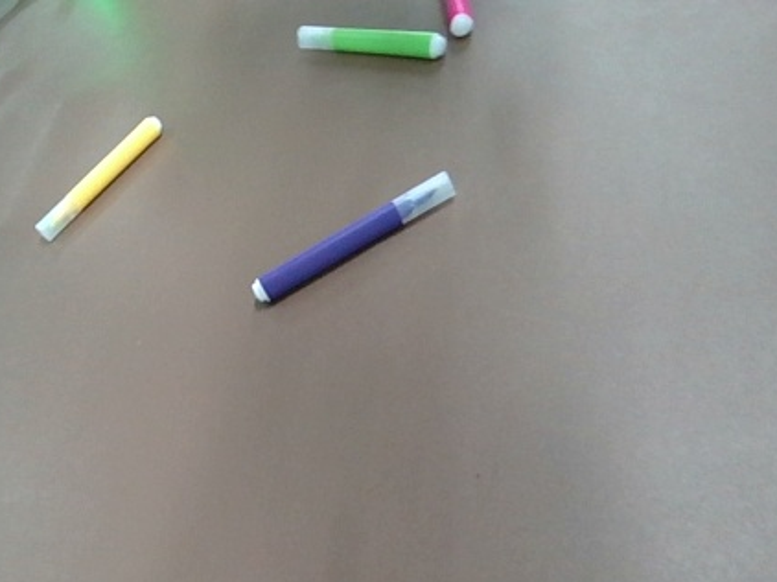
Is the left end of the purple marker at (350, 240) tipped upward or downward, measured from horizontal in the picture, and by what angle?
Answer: downward by 30 deg
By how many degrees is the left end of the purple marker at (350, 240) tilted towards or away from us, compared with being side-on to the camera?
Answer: towards us by 8 deg
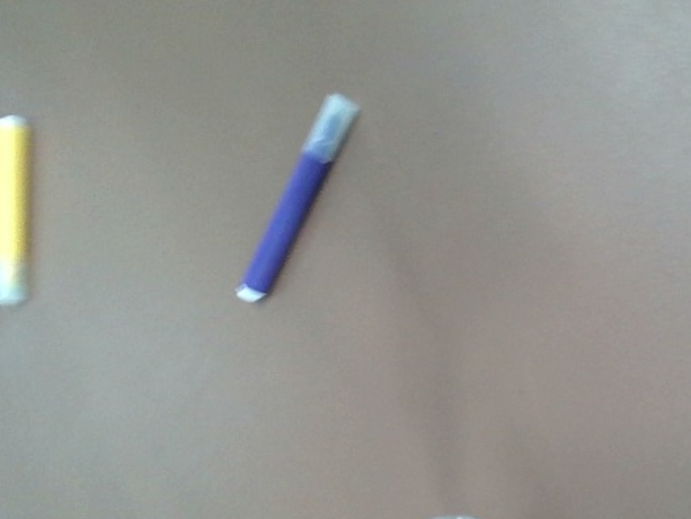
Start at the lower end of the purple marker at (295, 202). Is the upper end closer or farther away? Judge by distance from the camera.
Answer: closer
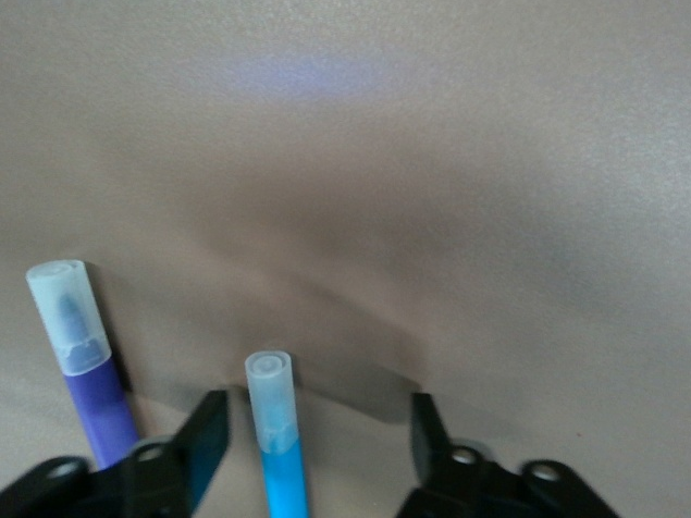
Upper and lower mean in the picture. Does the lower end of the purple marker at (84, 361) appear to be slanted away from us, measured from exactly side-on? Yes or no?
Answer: yes
